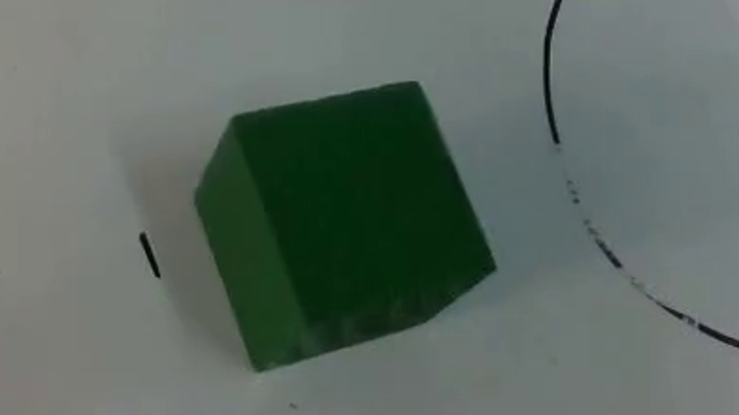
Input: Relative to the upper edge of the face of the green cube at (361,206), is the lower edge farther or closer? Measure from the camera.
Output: Closer.
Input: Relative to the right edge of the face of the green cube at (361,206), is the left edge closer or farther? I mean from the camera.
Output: Closer.
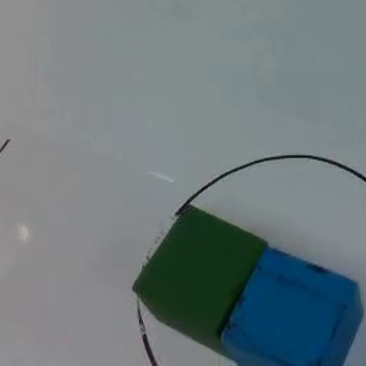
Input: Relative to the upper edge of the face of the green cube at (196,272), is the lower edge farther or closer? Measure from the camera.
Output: Closer.
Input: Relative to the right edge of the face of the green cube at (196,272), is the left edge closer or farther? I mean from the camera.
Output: Farther.
